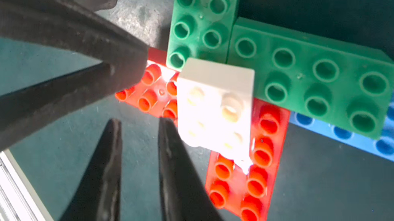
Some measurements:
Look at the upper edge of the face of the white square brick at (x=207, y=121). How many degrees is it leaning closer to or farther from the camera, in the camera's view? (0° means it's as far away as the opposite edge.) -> closer to the camera by 37°
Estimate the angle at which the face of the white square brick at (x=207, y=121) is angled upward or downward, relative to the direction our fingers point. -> upward by 12°
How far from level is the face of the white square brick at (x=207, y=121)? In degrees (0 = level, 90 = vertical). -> 10°
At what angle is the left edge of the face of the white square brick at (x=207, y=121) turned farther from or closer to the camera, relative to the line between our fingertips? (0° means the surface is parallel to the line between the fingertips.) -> farther from the camera by 22°
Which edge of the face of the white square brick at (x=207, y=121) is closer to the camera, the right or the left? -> the right edge
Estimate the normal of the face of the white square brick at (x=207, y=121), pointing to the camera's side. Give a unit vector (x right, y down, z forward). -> (-0.18, 0.58, -0.80)
